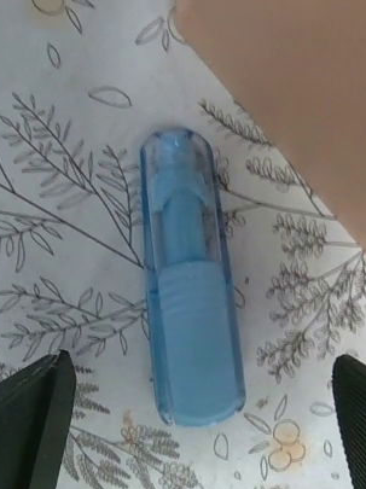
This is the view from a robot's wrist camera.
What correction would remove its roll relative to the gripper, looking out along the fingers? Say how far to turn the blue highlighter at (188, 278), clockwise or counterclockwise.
turn it clockwise by 7 deg
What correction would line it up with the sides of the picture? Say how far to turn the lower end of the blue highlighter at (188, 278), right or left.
turn it left by 5 deg
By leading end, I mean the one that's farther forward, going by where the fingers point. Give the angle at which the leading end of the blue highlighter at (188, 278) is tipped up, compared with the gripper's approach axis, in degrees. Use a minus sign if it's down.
47
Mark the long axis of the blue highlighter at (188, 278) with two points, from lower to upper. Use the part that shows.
(202, 426) and (175, 127)
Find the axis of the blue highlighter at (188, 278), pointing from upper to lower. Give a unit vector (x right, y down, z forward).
[0.09, 1.00, 0.02]
